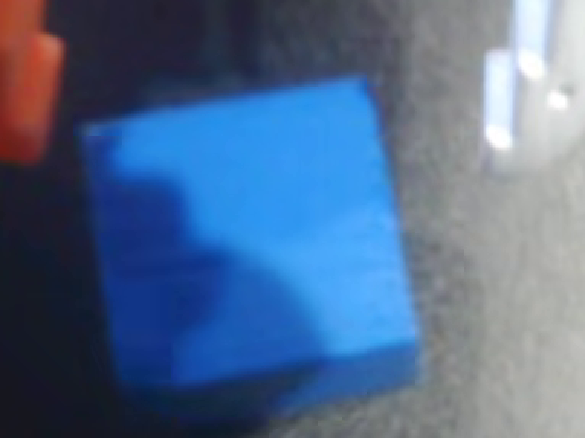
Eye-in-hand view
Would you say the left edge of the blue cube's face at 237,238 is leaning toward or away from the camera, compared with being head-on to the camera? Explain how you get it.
Normal (right, down, forward): (-0.11, -0.24, -0.96)
Result: Away
